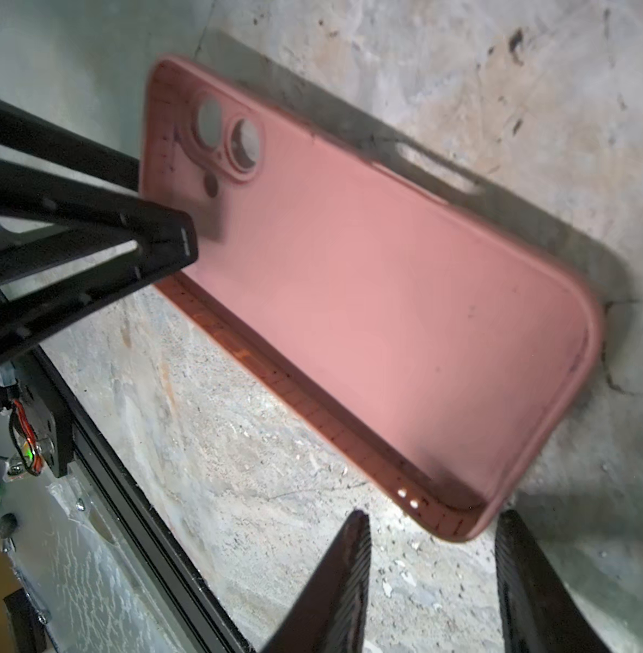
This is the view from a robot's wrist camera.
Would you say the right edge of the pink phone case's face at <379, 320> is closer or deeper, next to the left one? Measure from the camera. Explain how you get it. Normal (right, down, forward): (-0.71, 0.23, -0.67)
Result: Closer
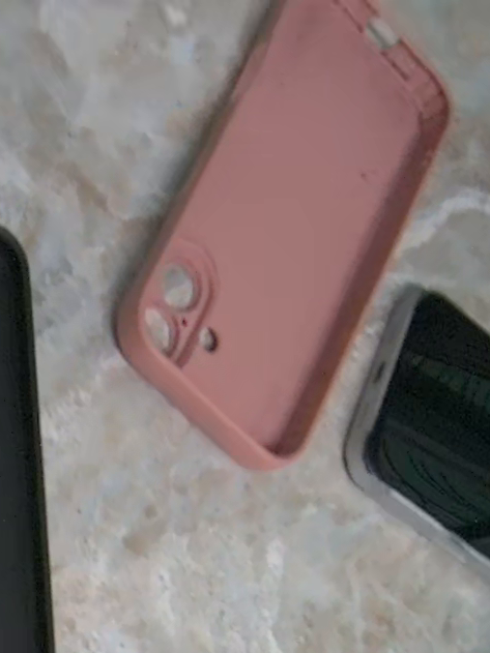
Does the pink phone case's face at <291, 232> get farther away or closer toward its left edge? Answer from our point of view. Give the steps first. Normal (right, down, forward): (0.69, -0.32, -0.65)
Result: Closer
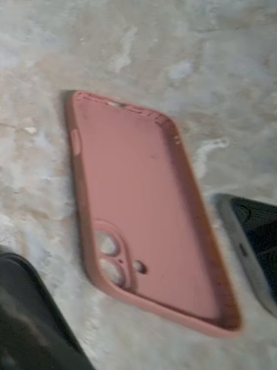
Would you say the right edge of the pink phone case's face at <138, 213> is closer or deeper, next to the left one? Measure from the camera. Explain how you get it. Normal (right, down, forward): (0.58, -0.49, -0.65)
Result: Deeper
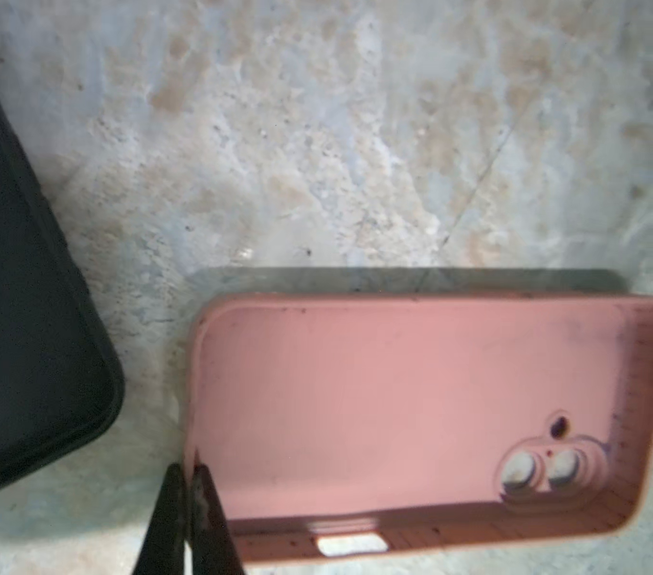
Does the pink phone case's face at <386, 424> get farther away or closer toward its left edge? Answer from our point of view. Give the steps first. Normal (right, down, forward): (0.49, 0.13, -0.86)
Result: Closer
